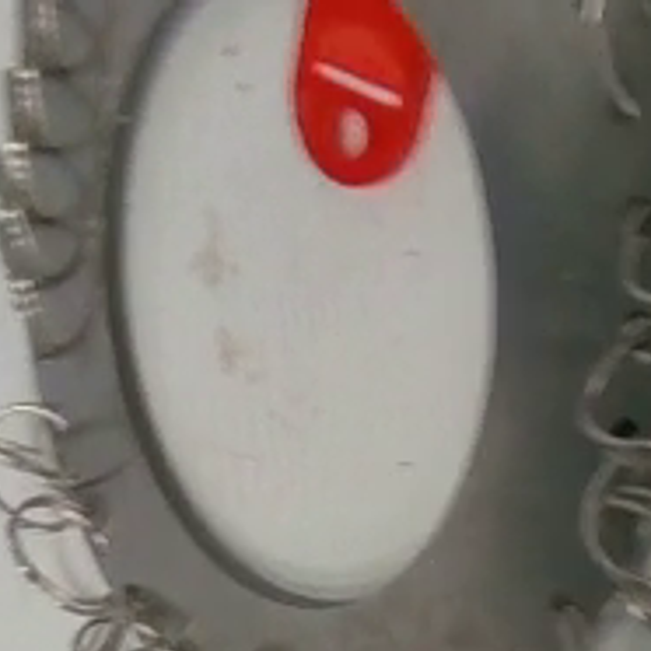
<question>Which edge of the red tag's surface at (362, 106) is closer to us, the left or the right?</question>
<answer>Right</answer>
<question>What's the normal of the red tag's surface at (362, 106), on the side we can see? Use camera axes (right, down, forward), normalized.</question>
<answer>x=-0.73, y=0.08, z=-0.68</answer>
